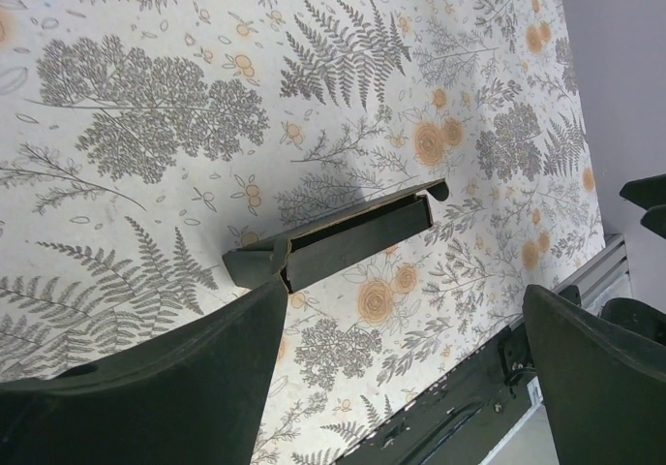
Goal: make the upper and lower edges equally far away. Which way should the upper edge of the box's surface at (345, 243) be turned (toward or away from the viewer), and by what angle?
Turn it 12 deg away from the viewer.
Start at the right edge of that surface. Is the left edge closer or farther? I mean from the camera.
Closer.
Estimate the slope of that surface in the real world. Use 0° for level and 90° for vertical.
12 deg.
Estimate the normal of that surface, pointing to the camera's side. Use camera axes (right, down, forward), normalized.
x=0.56, y=0.14, z=-0.81
